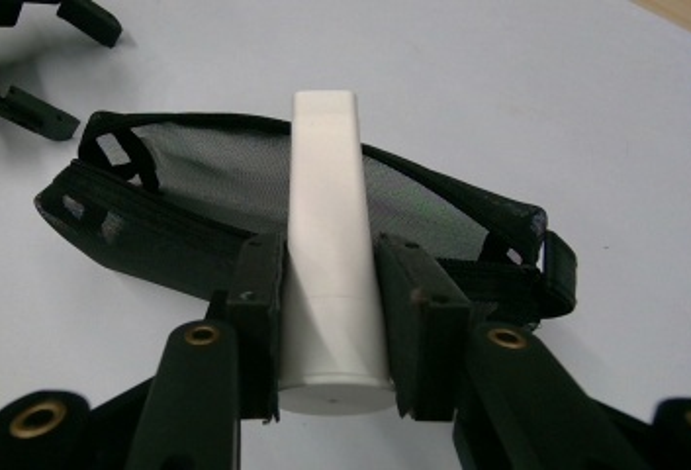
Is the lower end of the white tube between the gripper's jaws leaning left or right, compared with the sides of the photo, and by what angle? 2° right
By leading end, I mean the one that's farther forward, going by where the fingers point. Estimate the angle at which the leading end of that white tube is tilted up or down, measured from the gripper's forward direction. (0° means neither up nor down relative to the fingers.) 43° up
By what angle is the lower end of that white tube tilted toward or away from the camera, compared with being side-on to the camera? 31° toward
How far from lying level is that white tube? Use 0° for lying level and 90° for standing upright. 0°
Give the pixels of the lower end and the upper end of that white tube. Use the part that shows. (336, 414) and (323, 91)
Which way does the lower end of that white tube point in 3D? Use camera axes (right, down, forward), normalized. x=0.05, y=0.87, z=-0.48
